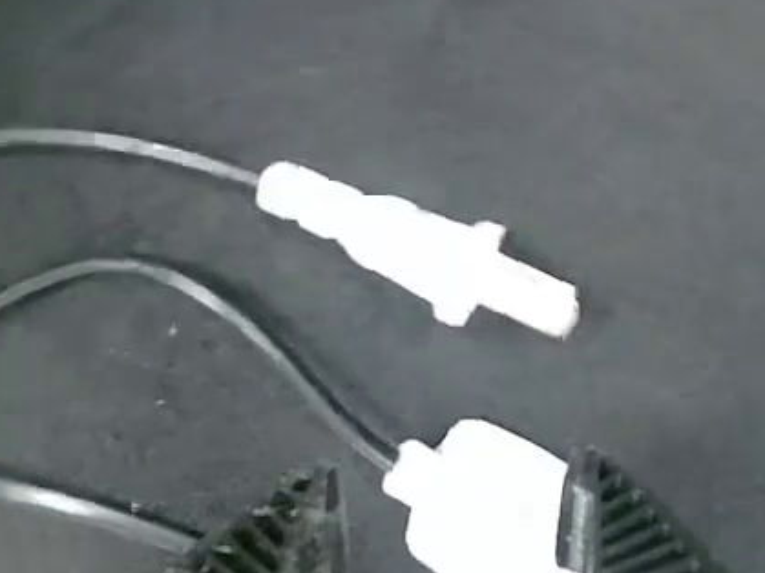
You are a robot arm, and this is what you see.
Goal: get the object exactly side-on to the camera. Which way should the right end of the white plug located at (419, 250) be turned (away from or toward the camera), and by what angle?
turn it toward the camera by 3°

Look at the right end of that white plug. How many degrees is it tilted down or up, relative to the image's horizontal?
down by 24°

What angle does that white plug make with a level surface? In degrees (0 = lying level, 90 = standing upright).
3°

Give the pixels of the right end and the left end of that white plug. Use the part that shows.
(576, 321) and (260, 178)

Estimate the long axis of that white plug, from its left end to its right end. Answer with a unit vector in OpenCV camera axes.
[0.91, 0.40, 0.03]

